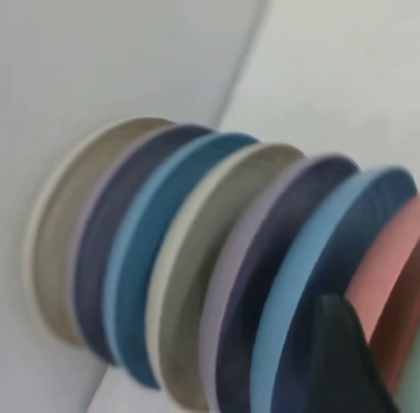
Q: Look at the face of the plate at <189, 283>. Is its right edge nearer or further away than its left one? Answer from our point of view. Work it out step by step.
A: Normal (right, down, forward): x=0.78, y=0.17, z=-0.60
Result: Further away.
